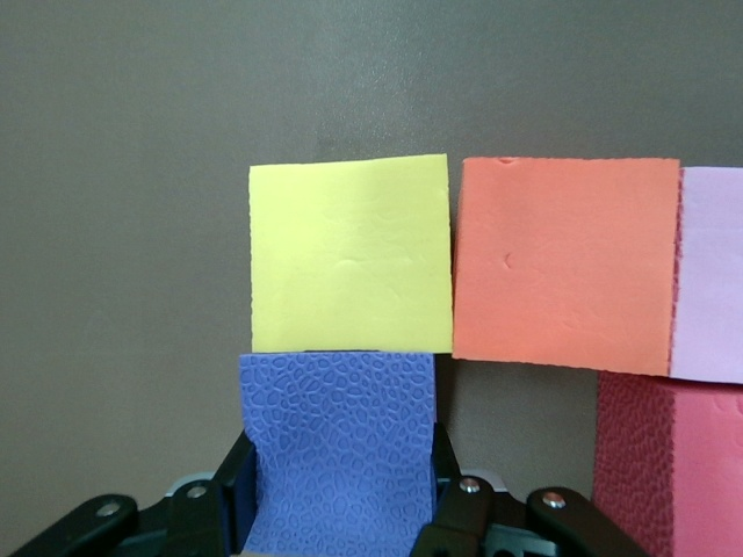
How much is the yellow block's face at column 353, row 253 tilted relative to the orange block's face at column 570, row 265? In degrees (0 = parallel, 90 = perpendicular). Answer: 1 deg
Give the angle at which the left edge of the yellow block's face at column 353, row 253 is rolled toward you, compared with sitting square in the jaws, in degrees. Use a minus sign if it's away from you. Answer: -8
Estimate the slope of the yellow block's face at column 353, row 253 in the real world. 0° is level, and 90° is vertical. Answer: 1 deg
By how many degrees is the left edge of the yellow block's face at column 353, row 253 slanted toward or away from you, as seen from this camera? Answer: 10 deg away
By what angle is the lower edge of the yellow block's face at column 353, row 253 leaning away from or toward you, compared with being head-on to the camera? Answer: 4 deg toward
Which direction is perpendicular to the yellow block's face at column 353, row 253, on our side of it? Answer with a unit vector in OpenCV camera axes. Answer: (-0.14, -0.01, -0.99)
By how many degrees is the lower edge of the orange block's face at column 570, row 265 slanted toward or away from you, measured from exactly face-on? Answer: 3 deg toward
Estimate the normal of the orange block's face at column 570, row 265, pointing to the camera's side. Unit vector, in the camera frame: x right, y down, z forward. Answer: (-0.15, -0.02, -0.99)
